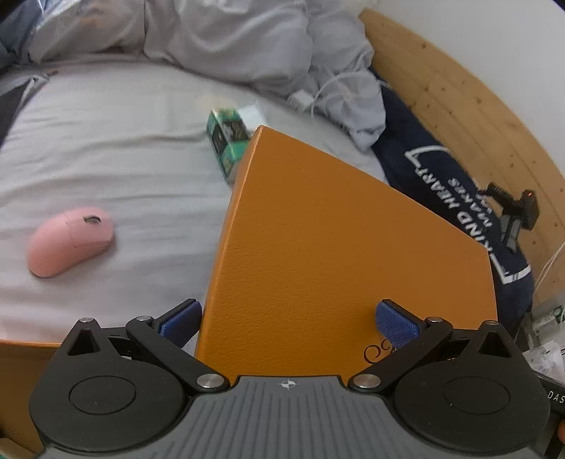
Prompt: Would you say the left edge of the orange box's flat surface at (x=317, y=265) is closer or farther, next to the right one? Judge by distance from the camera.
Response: Closer

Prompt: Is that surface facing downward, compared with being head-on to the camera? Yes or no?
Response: No

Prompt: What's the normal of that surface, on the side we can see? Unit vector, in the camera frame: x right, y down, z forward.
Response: (0.33, -0.38, -0.86)

